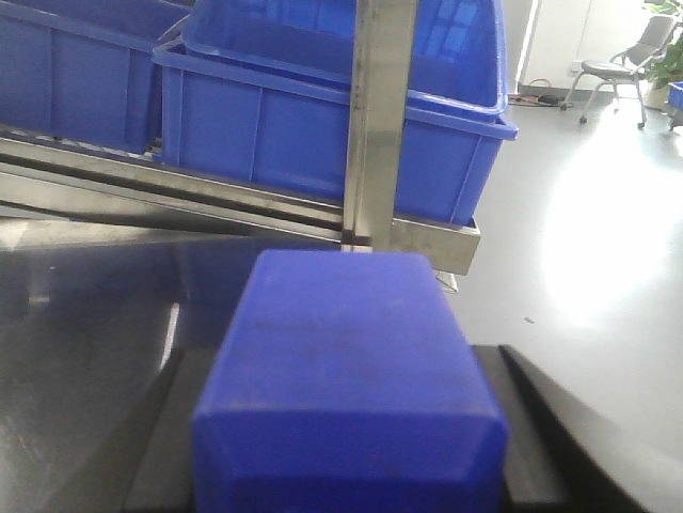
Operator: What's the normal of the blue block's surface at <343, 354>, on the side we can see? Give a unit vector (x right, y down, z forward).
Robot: [0.00, -0.92, -0.40]
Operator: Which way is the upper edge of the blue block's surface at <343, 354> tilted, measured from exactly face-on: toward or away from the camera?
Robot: away
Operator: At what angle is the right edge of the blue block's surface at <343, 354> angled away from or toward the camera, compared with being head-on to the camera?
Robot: 0°
